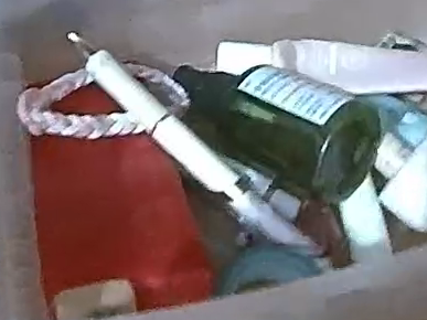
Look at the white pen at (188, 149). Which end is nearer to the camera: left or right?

Right.

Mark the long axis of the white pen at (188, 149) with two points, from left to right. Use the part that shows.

(68, 33) and (312, 260)

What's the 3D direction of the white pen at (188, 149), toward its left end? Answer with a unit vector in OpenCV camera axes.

[-0.73, -0.68, 0.11]

